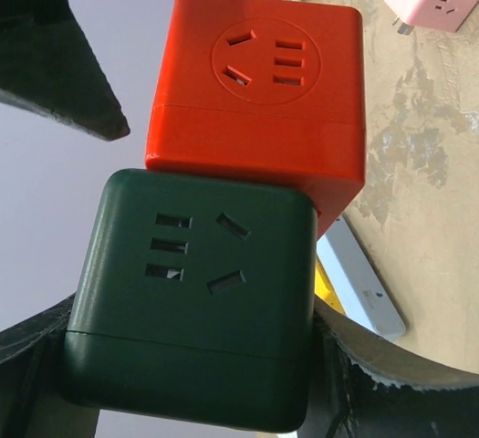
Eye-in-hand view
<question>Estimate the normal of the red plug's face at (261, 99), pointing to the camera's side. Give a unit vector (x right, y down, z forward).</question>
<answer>[0.10, -0.32, -0.94]</answer>
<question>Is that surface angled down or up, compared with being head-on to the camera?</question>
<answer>up</answer>
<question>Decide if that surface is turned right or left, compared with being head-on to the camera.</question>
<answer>right</answer>
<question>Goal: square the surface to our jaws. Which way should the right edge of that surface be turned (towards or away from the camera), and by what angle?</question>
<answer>turn it 2° towards the camera</answer>
